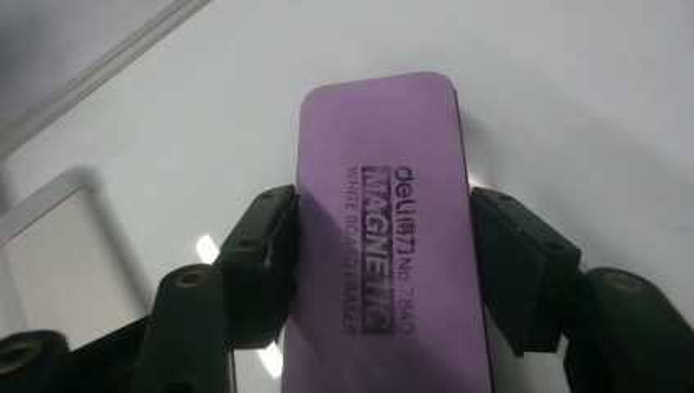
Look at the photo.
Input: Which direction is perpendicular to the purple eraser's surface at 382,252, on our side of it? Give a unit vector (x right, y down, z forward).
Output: [-0.20, -0.33, -0.92]
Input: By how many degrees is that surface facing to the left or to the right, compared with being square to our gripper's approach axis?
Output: To the left by 15°
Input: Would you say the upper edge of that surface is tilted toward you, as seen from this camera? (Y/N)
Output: N
